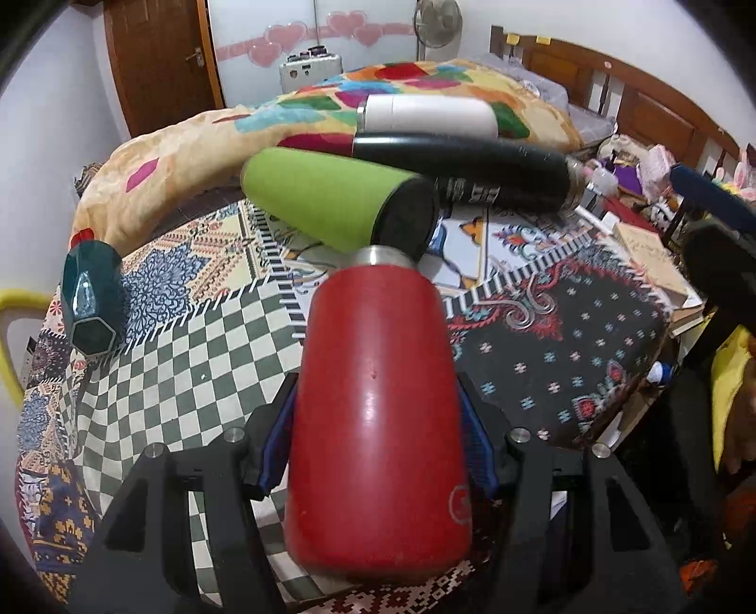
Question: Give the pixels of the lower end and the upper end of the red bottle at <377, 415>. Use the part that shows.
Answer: <371, 579> and <383, 246>

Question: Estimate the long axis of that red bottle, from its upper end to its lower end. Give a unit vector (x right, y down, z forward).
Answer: (-0.03, 0.74, -0.68)

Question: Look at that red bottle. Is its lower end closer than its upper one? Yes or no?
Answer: yes

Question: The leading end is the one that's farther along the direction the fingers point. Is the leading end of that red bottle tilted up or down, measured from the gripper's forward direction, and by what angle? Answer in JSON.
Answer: {"direction": "up", "degrees": 32}

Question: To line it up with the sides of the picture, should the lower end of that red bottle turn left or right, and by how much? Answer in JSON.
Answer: {"turn": "right", "degrees": 2}

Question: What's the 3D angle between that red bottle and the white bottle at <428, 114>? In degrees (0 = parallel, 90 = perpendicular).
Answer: 85°

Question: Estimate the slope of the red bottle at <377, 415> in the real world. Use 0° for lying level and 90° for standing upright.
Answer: 3°

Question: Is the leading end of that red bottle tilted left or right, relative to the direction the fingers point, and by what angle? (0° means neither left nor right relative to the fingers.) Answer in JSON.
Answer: {"direction": "right", "degrees": 2}

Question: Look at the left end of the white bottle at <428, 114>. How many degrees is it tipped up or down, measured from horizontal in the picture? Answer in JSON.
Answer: {"direction": "up", "degrees": 3}

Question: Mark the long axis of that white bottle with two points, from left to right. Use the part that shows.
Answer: <356, 114> and <498, 122>

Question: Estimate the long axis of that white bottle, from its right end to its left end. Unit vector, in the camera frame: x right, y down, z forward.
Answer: (-0.99, -0.06, 0.10)

